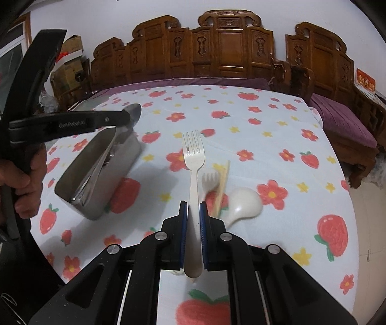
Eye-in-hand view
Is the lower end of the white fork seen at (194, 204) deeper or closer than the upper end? closer
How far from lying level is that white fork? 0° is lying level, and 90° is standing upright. 5°
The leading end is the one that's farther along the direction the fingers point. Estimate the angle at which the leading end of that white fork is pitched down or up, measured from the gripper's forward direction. 28° up
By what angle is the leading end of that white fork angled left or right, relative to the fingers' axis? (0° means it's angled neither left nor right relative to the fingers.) 1° right
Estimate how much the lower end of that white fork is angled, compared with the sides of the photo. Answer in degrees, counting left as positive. 1
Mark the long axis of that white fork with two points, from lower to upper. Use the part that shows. (193, 278) and (194, 130)
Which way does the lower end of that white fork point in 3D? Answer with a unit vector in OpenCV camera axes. [-0.01, 0.65, -0.76]
